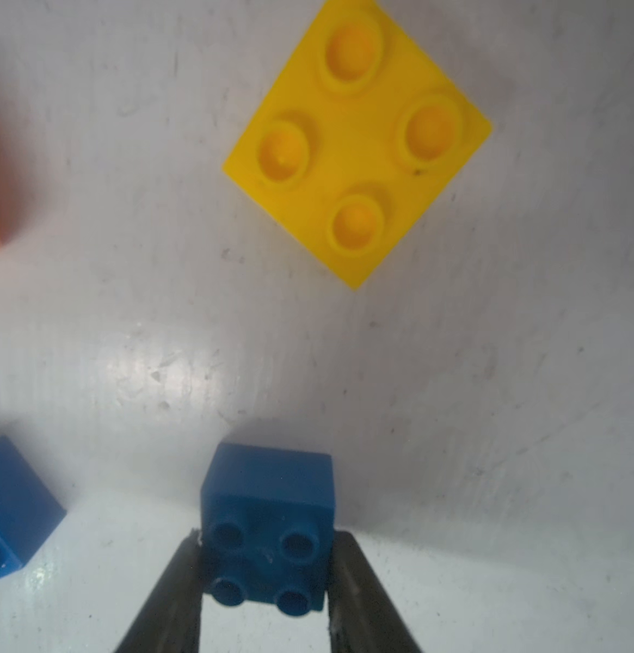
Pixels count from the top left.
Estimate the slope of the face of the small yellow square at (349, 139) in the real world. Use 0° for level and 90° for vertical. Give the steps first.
Normal (right, down, forward): [0.07, 0.21, -0.97]
Up: [0.07, 0.30, -0.95]
Result: 5 degrees

